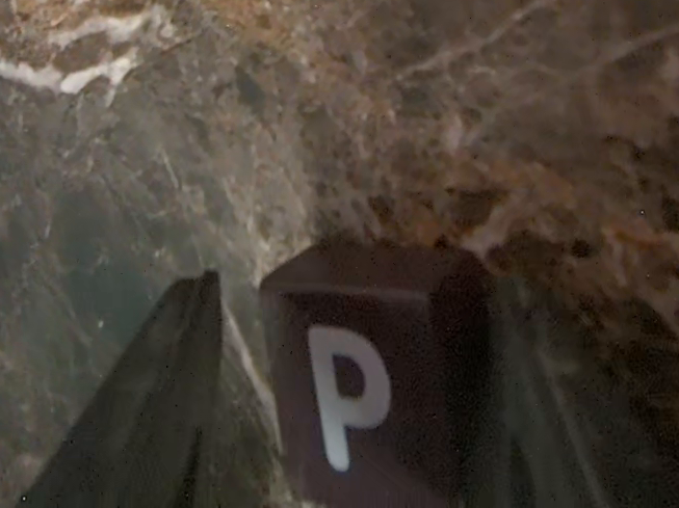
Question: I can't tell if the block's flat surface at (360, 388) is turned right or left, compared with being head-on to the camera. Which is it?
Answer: Left.

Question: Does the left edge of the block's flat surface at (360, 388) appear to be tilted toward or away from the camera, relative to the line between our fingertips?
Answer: Away.

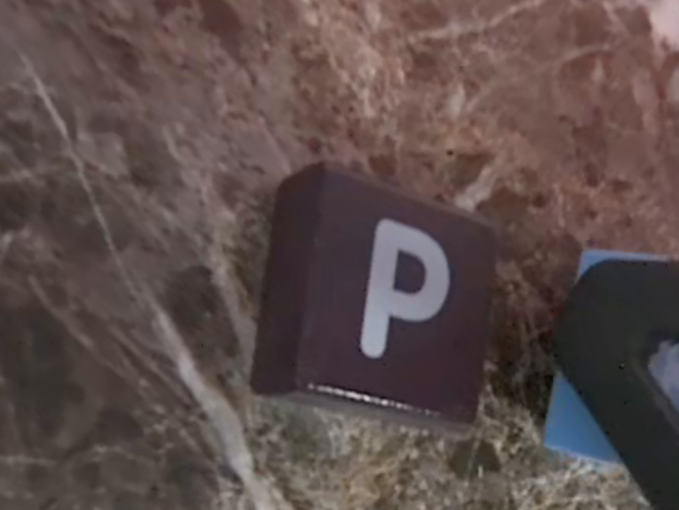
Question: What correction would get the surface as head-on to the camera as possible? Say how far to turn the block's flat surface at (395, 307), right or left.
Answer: Turn it 30° left.

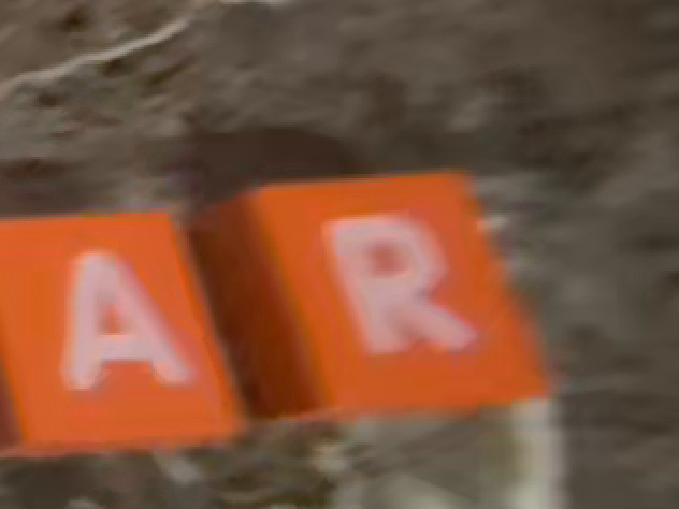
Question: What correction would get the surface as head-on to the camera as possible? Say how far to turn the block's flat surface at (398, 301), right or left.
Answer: Turn it 36° left.

